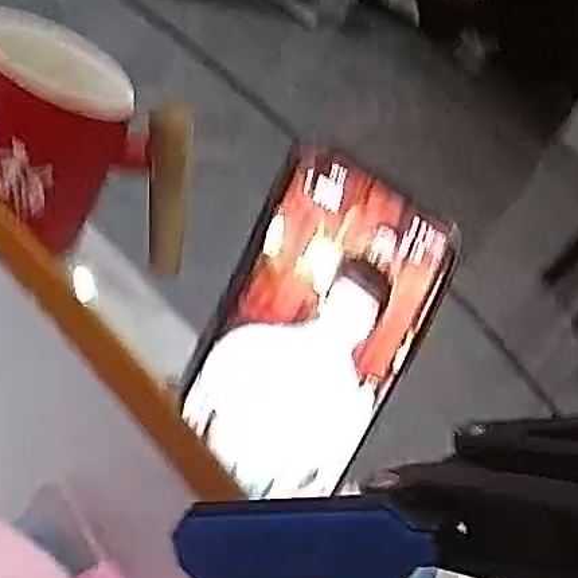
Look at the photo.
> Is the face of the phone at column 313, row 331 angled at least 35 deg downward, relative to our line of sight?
no
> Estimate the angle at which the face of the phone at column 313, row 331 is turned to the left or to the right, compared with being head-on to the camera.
19 deg right
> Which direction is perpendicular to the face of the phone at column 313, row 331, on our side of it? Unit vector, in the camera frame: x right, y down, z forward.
[0.30, 0.18, -0.94]
